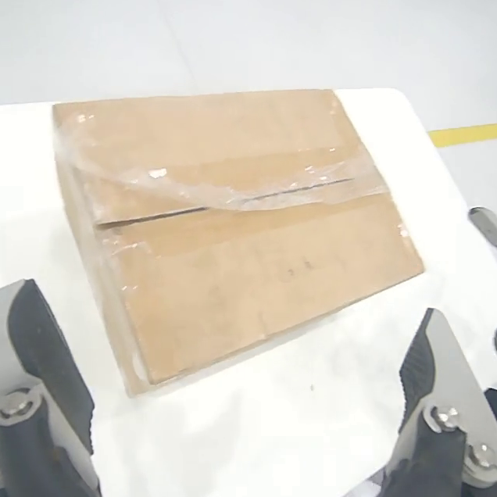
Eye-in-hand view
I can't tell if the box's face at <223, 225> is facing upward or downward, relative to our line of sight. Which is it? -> upward
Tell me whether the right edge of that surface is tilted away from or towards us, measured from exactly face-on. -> away from us
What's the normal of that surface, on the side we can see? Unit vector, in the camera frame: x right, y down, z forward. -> [0.37, -0.40, -0.84]
